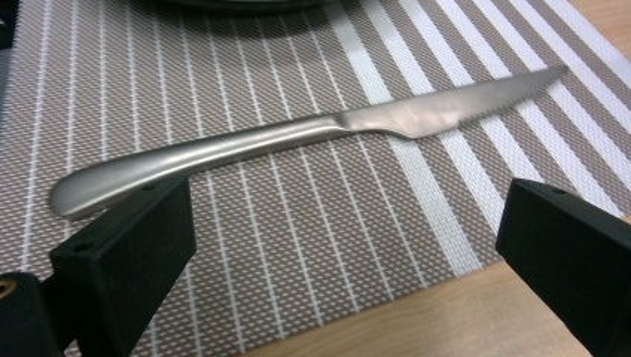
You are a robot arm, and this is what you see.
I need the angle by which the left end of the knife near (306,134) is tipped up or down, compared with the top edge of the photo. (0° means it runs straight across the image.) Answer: 11 deg down
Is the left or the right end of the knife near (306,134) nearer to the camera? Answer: left
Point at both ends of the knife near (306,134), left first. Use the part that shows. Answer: (43,187) and (567,82)
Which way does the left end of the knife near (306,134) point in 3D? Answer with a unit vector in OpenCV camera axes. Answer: [-0.96, 0.22, -0.18]
